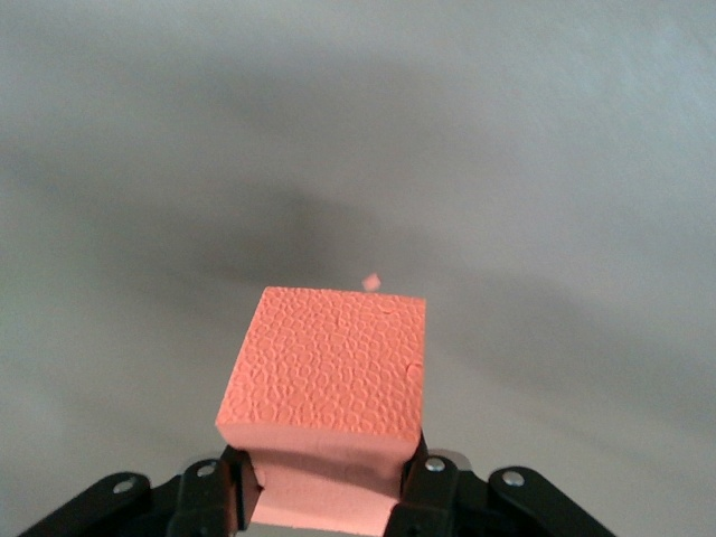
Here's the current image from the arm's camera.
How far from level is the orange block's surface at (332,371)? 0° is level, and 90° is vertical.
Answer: 77°
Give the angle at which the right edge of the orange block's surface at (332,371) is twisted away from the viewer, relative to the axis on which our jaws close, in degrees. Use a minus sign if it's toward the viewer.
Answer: 3
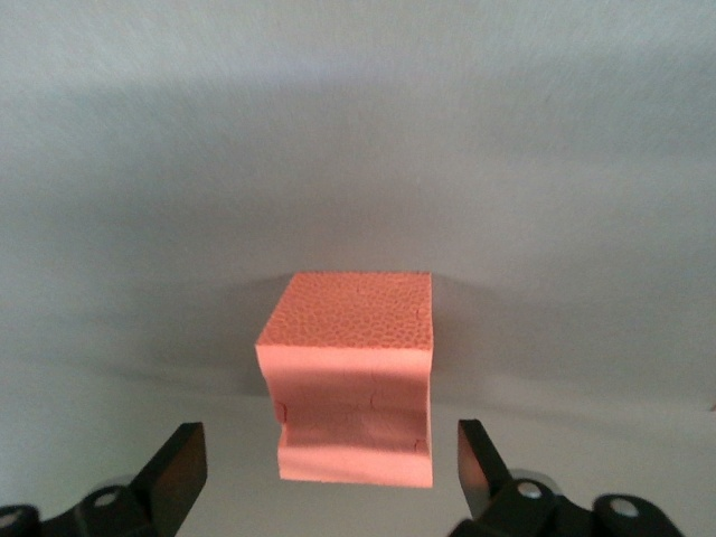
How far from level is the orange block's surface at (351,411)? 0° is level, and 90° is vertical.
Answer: 3°
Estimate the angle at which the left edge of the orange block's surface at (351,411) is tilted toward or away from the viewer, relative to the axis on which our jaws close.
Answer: 8° away
